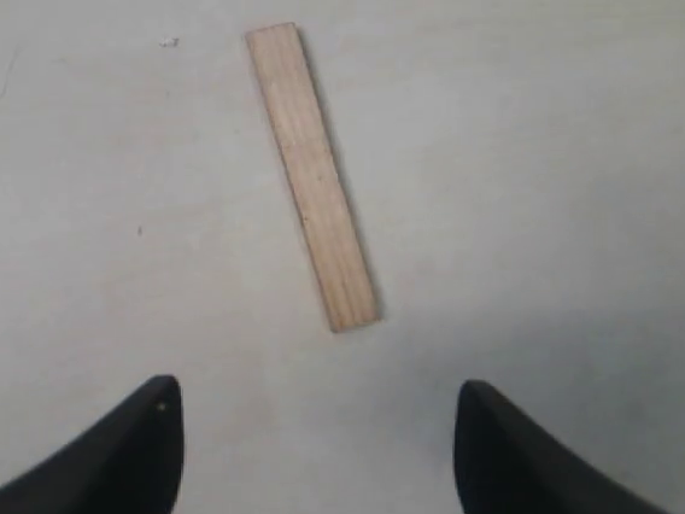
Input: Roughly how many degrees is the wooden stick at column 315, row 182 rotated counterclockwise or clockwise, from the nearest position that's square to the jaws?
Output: Counterclockwise by 17°.
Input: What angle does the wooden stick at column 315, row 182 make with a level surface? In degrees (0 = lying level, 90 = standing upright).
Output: 0°.
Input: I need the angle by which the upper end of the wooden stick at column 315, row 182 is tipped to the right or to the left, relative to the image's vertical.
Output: To the left by 16°.
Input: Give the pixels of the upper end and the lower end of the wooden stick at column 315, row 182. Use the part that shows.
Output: column 271, row 26 and column 355, row 326
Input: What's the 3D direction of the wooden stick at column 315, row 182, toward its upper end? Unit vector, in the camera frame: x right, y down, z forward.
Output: (-0.27, -0.96, -0.03)
